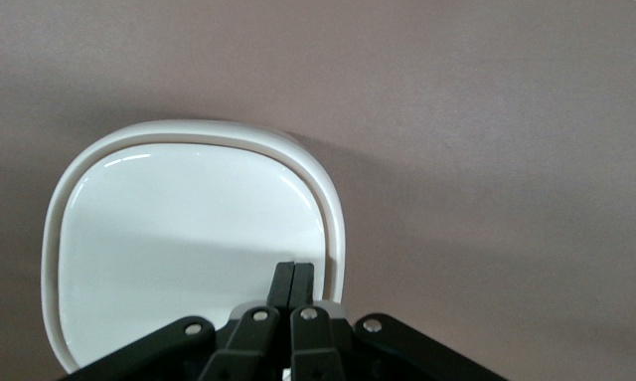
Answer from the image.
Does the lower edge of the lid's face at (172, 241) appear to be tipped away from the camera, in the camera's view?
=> Yes.
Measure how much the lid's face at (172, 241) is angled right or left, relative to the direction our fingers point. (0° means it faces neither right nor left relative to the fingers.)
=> 2° right.
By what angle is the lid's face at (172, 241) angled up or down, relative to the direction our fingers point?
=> 0°.
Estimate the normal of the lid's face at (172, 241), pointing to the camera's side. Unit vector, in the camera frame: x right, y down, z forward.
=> (0.01, 0.25, -0.97)
